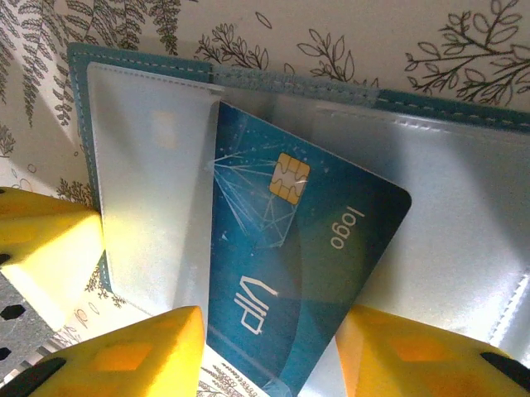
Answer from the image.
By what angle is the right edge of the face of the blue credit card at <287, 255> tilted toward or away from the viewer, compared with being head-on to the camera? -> Toward the viewer by 31 degrees.
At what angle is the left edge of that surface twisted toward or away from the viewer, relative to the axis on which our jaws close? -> Away from the viewer by 31 degrees.
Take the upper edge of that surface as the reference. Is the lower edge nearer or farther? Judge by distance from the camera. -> Farther.
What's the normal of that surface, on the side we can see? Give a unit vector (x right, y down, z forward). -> x=-0.52, y=0.29, z=-0.80
